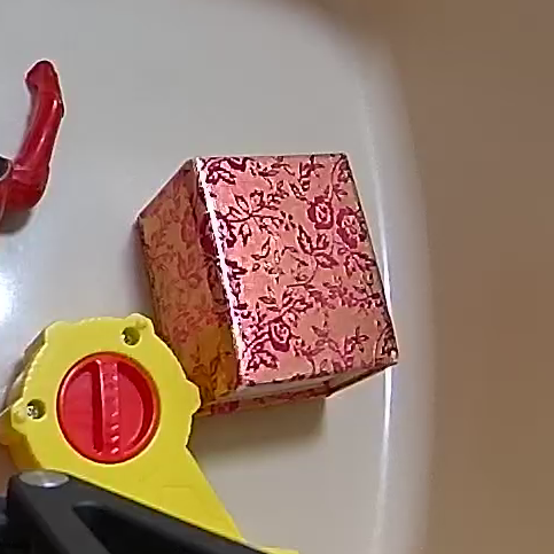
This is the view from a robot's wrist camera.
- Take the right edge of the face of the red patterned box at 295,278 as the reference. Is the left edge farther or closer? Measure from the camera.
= Closer
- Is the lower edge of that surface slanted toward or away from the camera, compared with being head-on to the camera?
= Toward the camera
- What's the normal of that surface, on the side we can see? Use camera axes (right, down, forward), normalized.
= (0.48, -0.32, -0.82)
